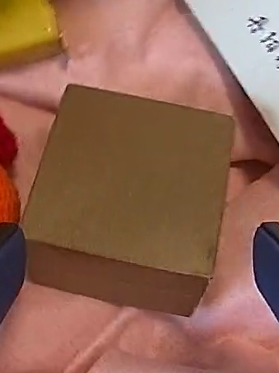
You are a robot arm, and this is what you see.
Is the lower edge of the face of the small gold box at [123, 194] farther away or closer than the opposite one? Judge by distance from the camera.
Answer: Closer.
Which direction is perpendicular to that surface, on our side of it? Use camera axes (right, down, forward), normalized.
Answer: [0.12, -0.35, -0.93]
